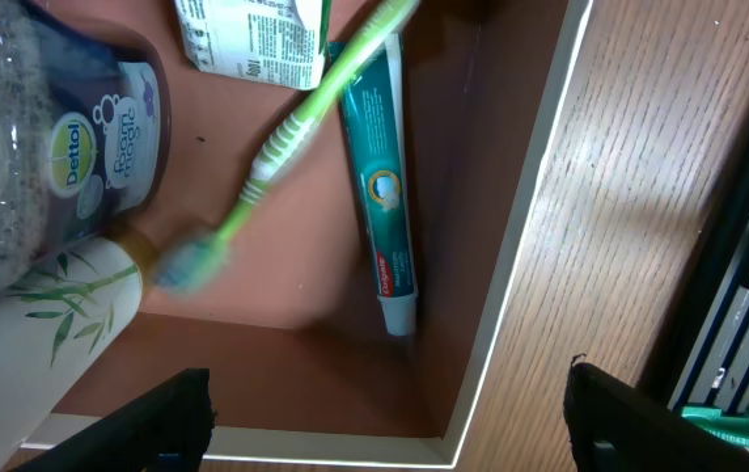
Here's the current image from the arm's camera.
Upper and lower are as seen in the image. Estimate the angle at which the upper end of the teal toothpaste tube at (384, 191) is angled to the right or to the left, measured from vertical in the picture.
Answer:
To the left by 7°
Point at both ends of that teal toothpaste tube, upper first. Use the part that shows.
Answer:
(365, 37) and (401, 335)
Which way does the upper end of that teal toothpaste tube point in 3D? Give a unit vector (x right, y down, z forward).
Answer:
(-0.13, -0.98, -0.16)
